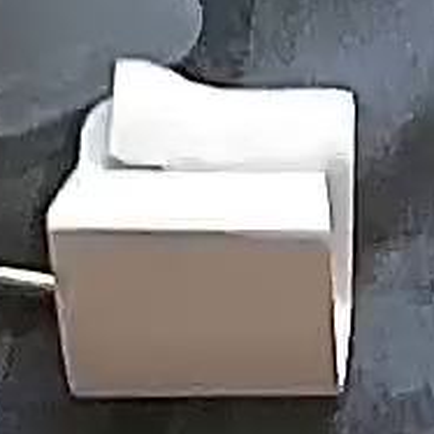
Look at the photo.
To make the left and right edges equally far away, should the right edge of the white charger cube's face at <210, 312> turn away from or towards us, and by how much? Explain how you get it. Normal (right, down, forward): (-0.07, 0.55, -0.83)
Result: Turn it away from us by 6 degrees.
